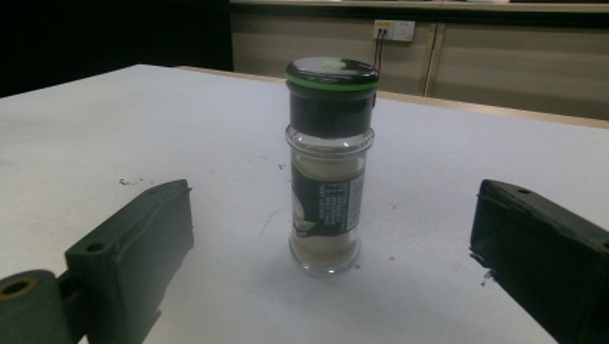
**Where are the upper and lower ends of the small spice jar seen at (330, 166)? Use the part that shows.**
(334, 58) and (325, 272)

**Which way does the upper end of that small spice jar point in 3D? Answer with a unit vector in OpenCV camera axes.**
[0.00, -0.88, -0.48]

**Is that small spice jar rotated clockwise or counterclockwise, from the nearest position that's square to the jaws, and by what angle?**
0°

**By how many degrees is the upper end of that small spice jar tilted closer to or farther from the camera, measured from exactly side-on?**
31° closer to the camera

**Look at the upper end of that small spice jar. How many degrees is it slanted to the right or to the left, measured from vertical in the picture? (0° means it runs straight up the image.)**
3° to the right

